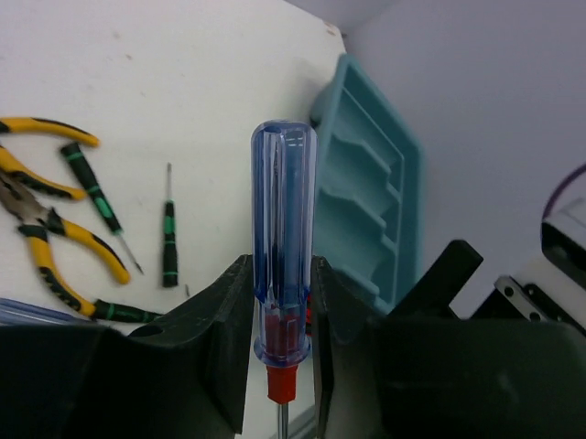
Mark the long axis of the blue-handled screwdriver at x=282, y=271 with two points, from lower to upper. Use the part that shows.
x=281, y=437 and x=283, y=121
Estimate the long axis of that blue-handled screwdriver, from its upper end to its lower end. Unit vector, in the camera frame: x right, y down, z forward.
(-0.02, 0.94, 0.35)
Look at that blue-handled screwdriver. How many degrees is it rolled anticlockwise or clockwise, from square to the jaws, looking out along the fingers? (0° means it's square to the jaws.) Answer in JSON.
{"direction": "clockwise", "degrees": 2}
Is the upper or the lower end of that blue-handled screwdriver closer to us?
upper
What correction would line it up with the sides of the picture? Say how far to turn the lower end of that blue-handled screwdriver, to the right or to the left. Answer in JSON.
{"turn": "none", "degrees": 0}
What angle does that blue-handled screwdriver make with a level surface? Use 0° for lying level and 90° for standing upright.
28 degrees
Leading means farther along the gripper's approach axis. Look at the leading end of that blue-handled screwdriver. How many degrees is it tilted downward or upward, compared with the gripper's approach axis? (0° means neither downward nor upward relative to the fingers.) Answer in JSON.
{"direction": "up", "degrees": 60}
